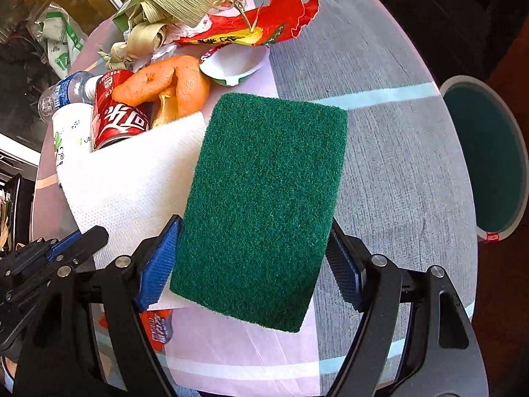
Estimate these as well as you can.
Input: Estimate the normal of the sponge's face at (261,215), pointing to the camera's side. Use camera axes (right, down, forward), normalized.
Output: [-0.14, -0.12, -0.98]
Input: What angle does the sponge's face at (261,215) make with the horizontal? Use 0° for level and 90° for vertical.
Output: 3°
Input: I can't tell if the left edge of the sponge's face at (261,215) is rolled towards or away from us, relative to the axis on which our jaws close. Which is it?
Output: Away
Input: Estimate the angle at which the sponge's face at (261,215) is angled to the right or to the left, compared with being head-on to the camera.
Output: 9° left
